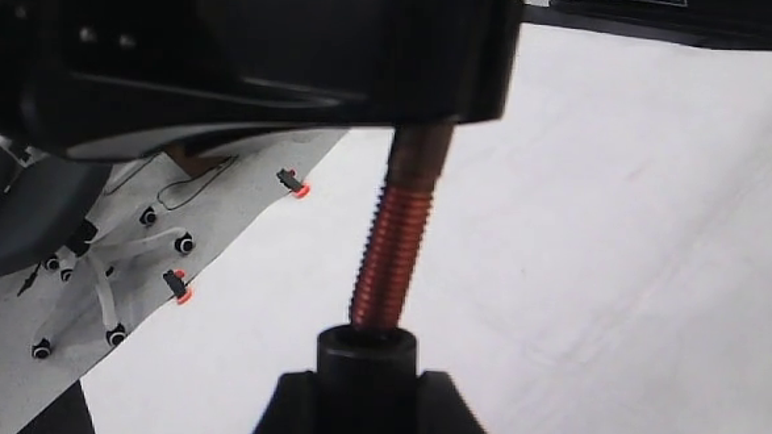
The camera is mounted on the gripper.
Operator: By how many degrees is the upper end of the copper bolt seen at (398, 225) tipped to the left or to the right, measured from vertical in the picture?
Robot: right by 15°
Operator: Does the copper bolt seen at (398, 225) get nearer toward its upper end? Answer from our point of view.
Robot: yes
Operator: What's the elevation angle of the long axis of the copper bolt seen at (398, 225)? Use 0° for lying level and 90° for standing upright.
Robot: 38°
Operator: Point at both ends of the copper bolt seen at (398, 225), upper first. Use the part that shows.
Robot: (428, 117) and (368, 332)
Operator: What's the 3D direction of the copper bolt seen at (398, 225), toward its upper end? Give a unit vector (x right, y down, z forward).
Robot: (0.26, -0.95, -0.20)
